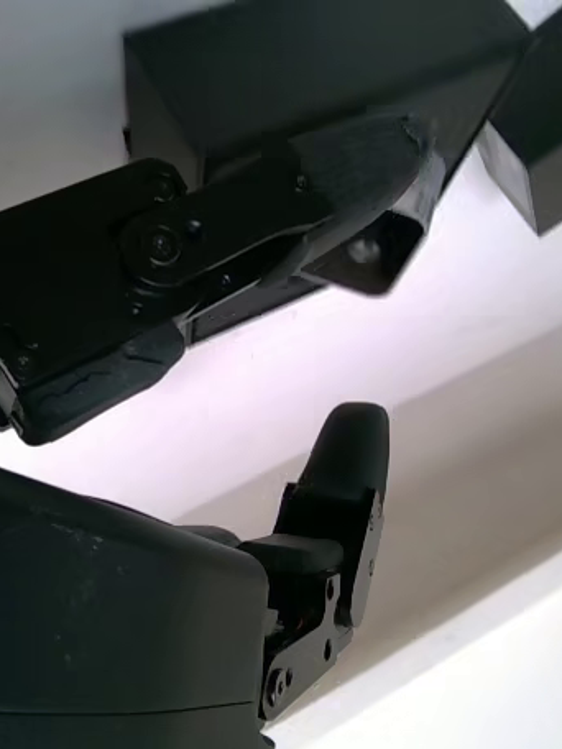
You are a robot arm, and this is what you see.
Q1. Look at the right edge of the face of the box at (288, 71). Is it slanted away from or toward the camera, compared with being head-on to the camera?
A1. Away

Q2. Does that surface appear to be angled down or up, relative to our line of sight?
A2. Up

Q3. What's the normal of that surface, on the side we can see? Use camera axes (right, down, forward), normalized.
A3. [0.17, -0.41, -0.90]

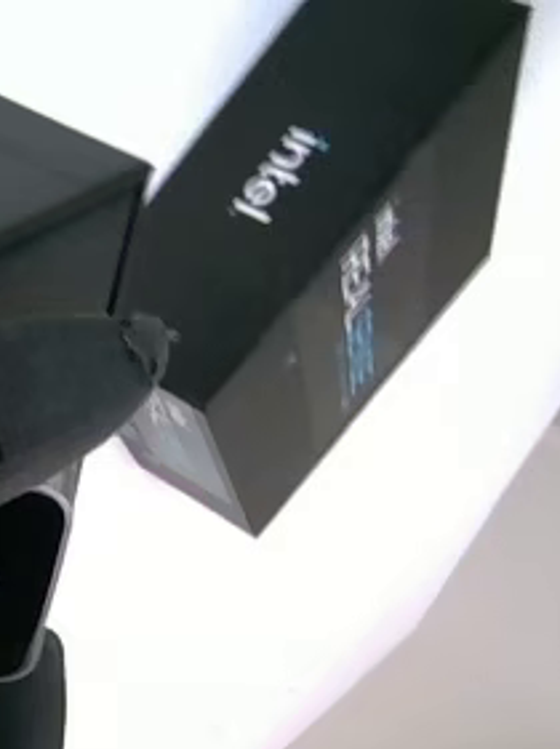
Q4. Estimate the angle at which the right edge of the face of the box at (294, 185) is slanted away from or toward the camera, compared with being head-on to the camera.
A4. Away by 5°

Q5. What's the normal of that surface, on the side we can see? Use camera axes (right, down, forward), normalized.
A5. [0.09, -0.39, -0.92]

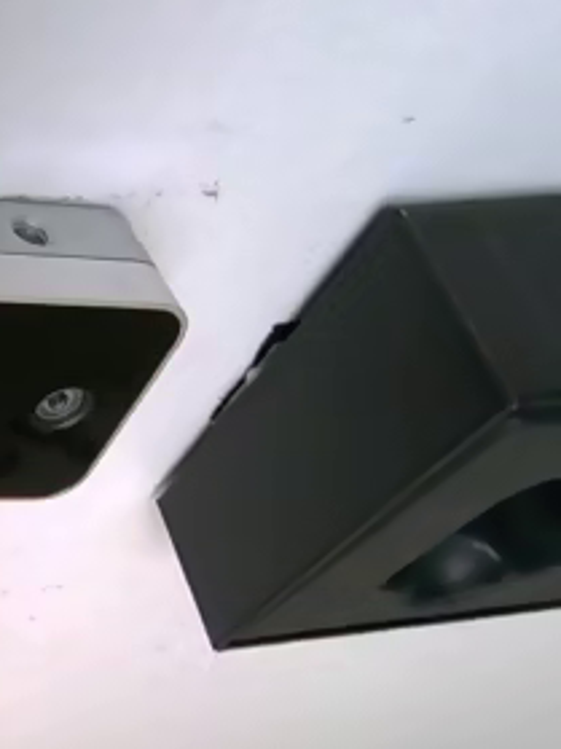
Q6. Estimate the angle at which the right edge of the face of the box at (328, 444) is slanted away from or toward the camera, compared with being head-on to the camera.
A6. Toward by 53°

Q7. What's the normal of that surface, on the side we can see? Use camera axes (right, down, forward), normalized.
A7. [-0.81, 0.07, -0.58]

